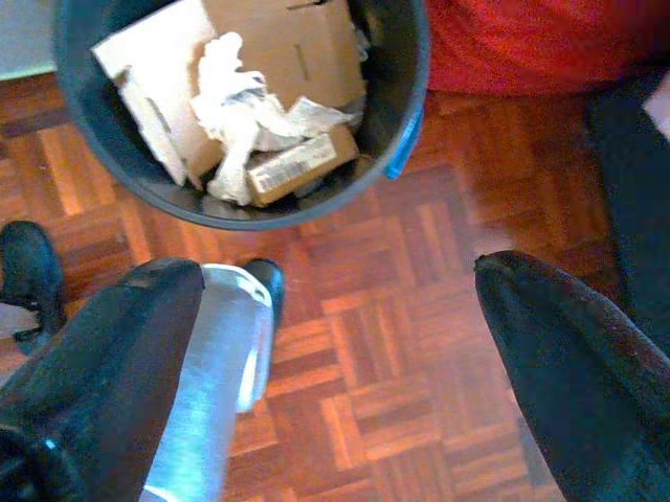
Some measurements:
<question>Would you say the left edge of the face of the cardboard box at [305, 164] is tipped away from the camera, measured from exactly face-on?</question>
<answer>No</answer>
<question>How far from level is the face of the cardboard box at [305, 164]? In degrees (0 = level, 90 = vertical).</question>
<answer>11°</answer>
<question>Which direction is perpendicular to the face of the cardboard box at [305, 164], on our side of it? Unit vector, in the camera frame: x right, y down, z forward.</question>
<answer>[0.26, 0.08, -0.96]</answer>
